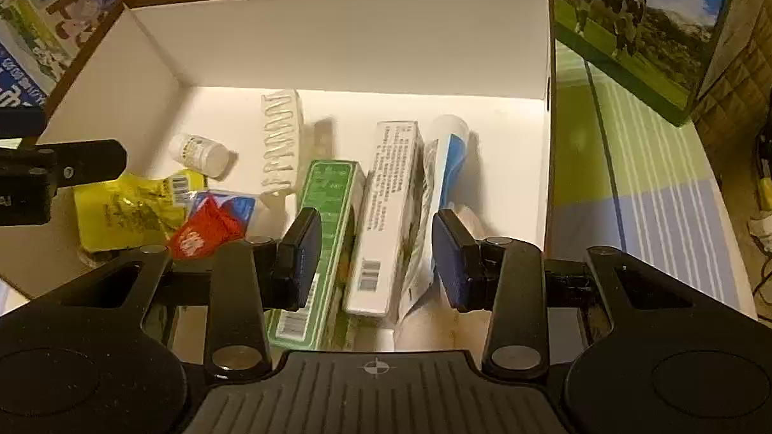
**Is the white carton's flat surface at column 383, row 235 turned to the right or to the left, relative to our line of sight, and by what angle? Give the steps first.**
Normal (right, down, forward): (-0.03, -0.41, -0.91)
Result: 2° to the left.

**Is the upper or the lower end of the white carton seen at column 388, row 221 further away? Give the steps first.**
Ends: lower column 370, row 322; upper column 406, row 120
Axis, upper to lower (right, down, forward): (-0.16, 0.90, -0.41)
Result: The upper end.

